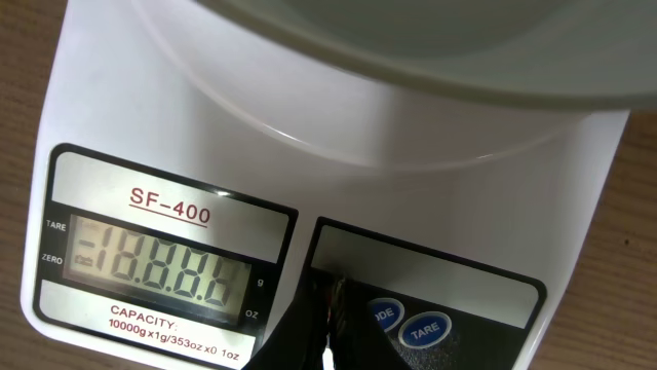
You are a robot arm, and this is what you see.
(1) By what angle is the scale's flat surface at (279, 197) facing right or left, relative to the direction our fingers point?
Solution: Left by 1 degree
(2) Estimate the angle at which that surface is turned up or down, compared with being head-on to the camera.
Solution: Down by 12 degrees
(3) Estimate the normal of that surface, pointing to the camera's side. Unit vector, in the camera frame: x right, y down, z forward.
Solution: [-0.02, 0.16, -0.99]
